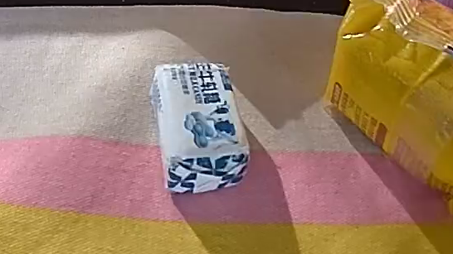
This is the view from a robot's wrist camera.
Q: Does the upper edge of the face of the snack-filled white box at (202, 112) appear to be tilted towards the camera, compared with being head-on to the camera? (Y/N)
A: N
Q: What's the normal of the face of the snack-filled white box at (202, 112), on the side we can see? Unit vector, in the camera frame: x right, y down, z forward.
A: [0.14, -0.59, -0.79]
